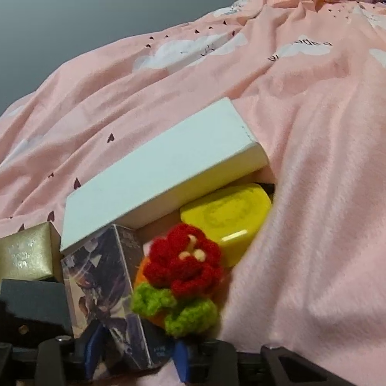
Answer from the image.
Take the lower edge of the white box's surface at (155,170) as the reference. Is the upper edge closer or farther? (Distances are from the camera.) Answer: Farther.
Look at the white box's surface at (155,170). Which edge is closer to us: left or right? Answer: The right edge.
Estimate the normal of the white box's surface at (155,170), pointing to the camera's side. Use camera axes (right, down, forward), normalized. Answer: x=-0.46, y=-0.57, z=-0.68
